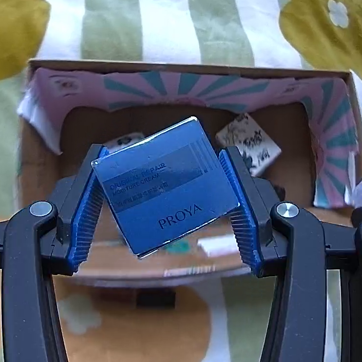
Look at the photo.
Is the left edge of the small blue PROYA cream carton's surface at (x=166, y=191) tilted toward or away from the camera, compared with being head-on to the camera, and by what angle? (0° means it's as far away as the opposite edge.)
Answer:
Toward by 2 degrees
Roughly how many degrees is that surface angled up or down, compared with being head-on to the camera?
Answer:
Down by 2 degrees
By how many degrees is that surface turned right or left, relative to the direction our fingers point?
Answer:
0 degrees
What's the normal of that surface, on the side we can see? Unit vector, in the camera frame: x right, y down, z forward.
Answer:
[0.07, 0.00, -1.00]
